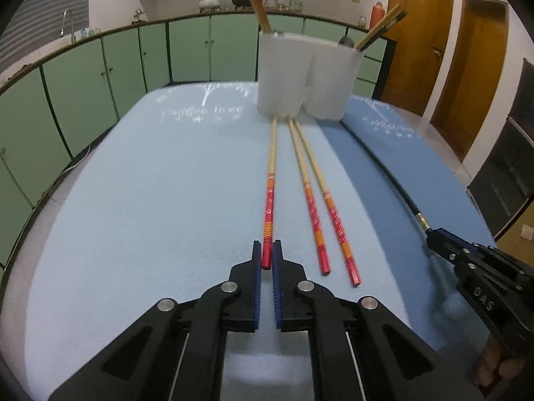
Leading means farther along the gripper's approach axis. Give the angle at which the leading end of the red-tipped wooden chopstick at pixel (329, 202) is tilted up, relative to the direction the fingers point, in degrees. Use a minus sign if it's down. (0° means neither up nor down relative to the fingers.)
32
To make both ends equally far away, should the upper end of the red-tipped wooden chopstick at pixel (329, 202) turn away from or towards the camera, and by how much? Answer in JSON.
{"turn": "towards", "degrees": 44}
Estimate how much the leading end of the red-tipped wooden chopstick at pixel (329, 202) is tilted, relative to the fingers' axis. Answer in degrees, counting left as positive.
6
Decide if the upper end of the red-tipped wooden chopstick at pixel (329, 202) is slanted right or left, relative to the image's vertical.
left
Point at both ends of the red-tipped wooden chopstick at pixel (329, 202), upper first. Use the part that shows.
(295, 121) and (356, 286)
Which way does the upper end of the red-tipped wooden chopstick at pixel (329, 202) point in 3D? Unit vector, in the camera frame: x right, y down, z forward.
[-0.09, -0.75, 0.65]
